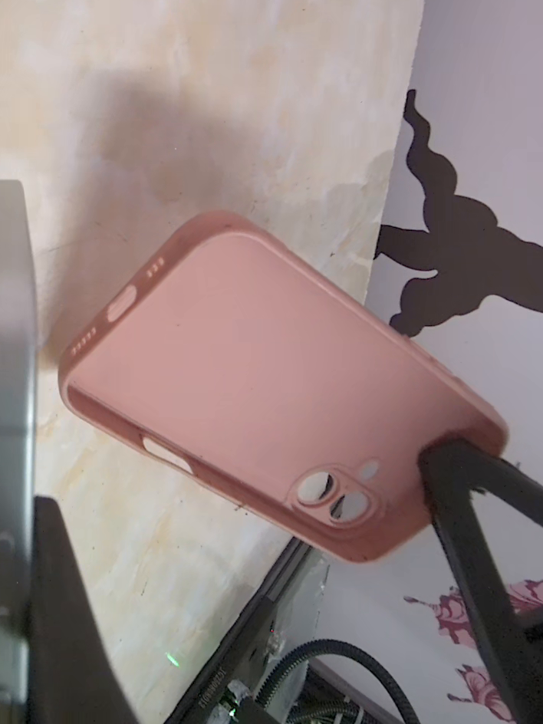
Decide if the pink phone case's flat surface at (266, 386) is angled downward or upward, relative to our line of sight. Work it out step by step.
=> Normal (right, down, forward): [0.40, 0.67, -0.63]
Result: Downward.
